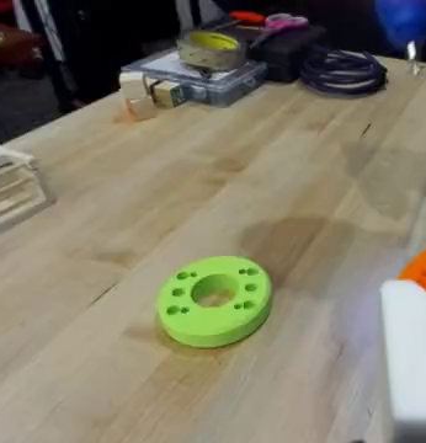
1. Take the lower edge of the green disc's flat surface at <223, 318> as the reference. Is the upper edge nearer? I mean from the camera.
Nope
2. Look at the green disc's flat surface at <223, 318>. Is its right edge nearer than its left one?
Yep
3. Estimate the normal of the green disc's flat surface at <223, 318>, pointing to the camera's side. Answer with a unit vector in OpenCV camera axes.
(-0.16, -0.80, -0.59)
